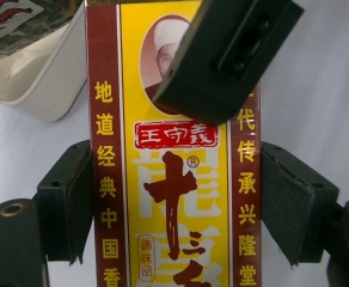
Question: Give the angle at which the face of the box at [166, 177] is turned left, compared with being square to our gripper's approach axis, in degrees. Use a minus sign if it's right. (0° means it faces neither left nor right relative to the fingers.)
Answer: 2

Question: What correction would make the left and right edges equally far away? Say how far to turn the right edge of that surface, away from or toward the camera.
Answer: turn it 3 degrees toward the camera

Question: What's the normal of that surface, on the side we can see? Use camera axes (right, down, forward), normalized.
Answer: [0.08, 0.04, -1.00]

